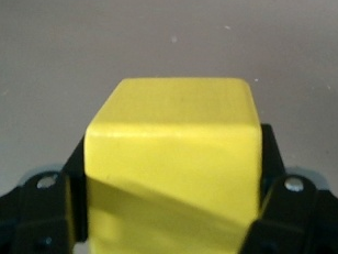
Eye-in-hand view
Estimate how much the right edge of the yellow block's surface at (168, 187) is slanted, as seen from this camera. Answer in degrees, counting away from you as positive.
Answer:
-5
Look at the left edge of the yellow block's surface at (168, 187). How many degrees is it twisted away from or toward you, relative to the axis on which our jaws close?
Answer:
0 degrees
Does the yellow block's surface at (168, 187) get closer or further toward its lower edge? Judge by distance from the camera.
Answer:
further
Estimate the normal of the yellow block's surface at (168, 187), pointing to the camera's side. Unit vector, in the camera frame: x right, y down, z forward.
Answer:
(-0.09, 0.32, -0.94)
